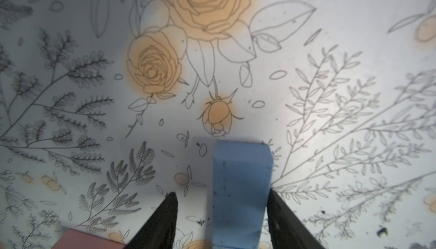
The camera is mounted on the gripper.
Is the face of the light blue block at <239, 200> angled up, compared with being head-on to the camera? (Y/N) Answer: N
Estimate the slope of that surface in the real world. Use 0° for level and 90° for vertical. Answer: 2 degrees
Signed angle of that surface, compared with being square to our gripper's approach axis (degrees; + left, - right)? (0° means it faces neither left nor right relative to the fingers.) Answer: 4
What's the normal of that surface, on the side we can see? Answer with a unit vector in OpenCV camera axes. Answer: [-0.09, 0.45, -0.89]
